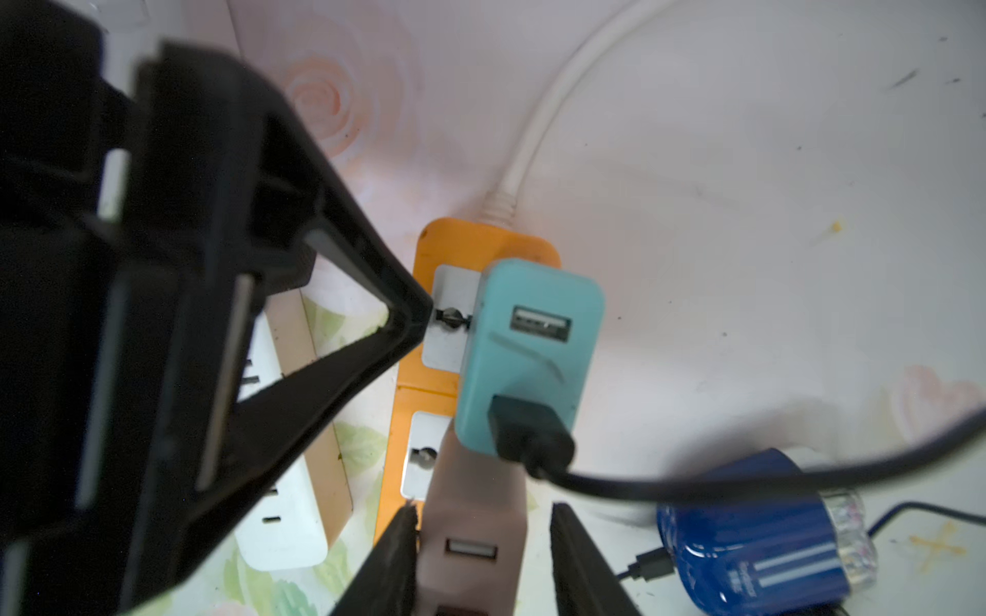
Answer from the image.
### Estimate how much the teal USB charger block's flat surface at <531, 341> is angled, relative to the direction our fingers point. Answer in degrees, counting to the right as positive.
3

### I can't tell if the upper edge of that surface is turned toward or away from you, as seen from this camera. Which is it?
toward

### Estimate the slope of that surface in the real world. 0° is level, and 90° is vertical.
7°

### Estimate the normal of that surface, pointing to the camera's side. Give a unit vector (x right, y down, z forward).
x=0.06, y=0.08, z=-0.99

